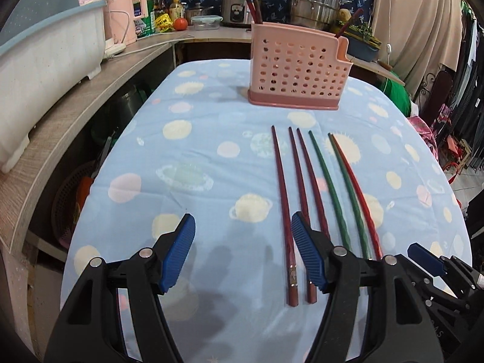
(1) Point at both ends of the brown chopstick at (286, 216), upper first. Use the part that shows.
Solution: (272, 125) and (293, 306)
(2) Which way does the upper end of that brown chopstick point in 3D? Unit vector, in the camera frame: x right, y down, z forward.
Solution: [0.01, -0.82, 0.58]
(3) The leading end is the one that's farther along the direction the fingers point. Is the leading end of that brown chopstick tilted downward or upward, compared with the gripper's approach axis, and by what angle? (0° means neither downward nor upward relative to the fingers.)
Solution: upward by 35°
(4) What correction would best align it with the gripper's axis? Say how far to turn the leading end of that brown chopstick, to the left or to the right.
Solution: turn it to the left by 1°
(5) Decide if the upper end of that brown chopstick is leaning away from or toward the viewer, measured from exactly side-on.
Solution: away from the viewer
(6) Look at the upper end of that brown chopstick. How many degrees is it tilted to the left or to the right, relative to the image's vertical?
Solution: to the left by 7°
